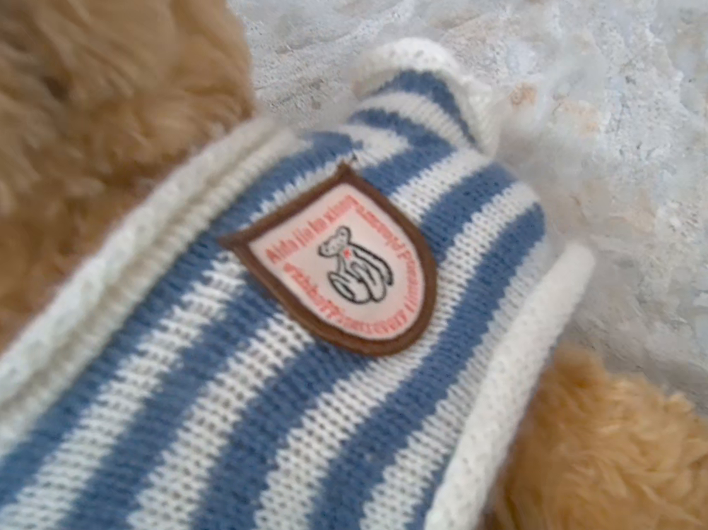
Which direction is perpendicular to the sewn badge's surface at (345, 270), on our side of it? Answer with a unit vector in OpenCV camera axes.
(0.25, -0.55, -0.80)
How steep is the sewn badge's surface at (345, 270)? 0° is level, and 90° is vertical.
33°
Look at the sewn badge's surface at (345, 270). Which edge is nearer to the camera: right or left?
left
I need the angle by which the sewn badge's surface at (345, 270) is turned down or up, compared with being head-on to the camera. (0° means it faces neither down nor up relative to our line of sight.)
up by 34°
